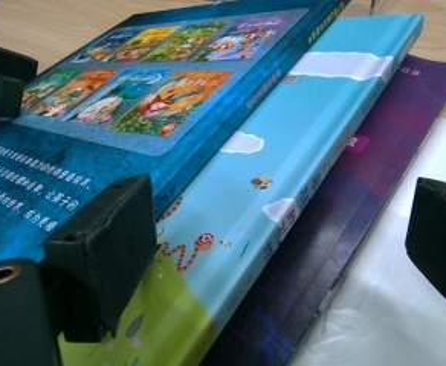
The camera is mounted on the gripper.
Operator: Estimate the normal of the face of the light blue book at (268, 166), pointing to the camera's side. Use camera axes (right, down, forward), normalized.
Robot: x=-0.33, y=-0.68, z=-0.65
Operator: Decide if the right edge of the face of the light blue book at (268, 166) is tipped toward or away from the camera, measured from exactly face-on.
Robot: toward the camera
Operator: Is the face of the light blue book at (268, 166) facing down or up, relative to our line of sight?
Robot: up
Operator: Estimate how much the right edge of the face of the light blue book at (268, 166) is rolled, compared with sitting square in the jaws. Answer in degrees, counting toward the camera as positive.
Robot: 16
